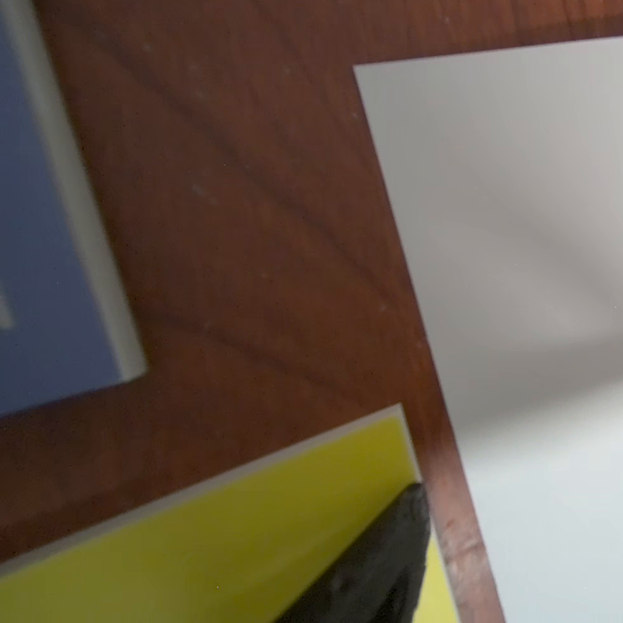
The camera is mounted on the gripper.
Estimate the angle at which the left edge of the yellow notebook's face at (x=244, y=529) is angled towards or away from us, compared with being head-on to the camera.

Away by 7°.

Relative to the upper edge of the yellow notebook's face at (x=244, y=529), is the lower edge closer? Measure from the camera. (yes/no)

No.

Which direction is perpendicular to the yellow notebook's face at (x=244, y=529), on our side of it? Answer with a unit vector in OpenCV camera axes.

(-0.08, 0.18, -0.98)

